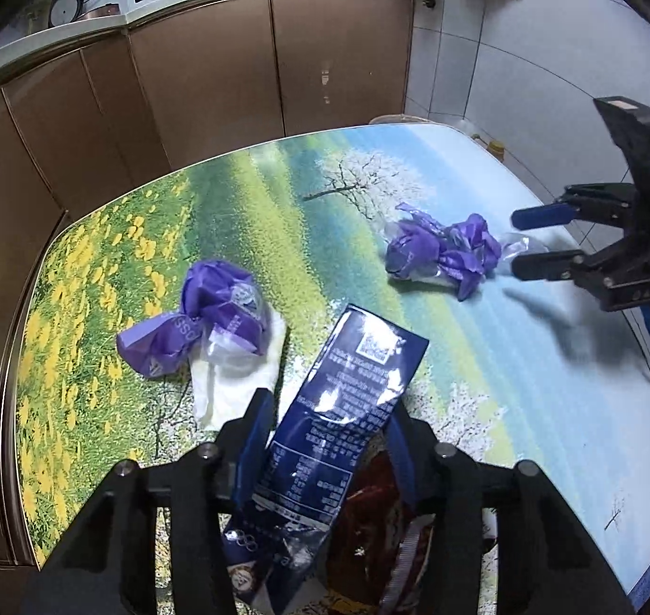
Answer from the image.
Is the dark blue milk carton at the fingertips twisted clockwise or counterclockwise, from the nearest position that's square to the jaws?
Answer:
CW
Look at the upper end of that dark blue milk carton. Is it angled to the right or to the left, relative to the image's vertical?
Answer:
right
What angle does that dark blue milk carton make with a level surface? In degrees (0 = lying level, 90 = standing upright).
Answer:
4°
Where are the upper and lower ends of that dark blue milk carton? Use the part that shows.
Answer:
(381, 318) and (237, 598)
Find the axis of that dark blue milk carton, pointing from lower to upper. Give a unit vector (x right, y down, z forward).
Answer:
x=0.43, y=-0.81, z=0.39
